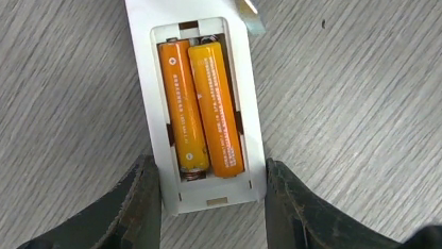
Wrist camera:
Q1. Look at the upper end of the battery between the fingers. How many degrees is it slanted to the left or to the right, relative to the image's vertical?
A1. Left by 11 degrees

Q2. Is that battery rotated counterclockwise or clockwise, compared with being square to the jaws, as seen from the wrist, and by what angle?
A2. CCW by 14 degrees

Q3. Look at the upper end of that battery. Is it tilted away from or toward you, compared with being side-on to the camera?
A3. Toward

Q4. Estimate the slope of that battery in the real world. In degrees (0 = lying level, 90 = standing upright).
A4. 2 degrees

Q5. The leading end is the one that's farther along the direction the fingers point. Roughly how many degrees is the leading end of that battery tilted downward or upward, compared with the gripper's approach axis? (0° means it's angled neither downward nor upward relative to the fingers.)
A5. Up by 52 degrees

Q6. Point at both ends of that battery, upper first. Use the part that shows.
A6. <204, 44> and <230, 177>

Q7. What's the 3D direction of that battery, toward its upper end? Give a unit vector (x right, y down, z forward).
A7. [-0.19, -0.95, -0.23]

